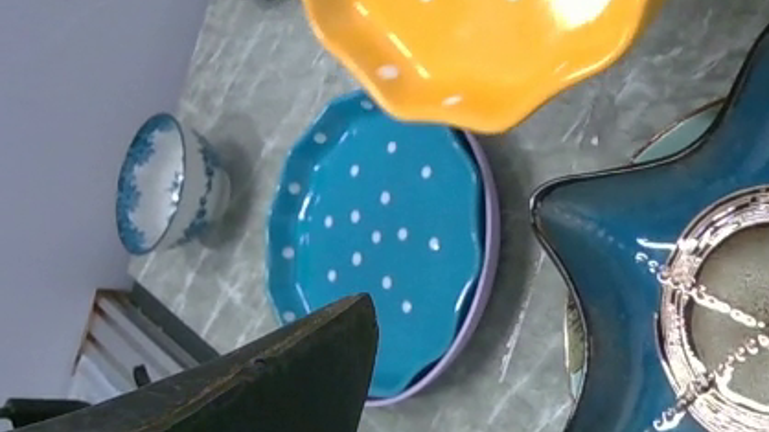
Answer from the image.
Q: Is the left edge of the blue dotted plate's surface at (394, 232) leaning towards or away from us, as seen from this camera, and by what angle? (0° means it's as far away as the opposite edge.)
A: 48 deg away from us
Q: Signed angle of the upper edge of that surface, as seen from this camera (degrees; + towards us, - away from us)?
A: -7
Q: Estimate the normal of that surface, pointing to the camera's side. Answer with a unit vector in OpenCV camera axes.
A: [-0.75, -0.10, -0.65]
